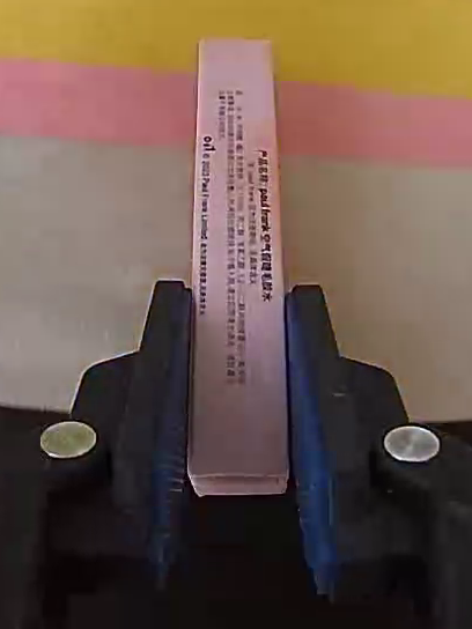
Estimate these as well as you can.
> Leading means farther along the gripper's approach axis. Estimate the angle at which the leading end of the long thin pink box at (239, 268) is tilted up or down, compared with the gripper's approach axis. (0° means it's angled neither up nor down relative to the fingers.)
36° up
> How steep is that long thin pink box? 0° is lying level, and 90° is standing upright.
0°
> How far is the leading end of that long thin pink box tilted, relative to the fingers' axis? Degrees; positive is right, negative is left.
0
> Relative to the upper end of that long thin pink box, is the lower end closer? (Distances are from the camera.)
Yep
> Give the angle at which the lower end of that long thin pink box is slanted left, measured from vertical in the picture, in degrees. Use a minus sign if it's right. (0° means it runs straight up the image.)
0
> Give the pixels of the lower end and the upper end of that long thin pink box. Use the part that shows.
(240, 496) and (238, 38)
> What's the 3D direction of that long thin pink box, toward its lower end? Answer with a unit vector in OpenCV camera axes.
[0.00, 0.92, -0.39]
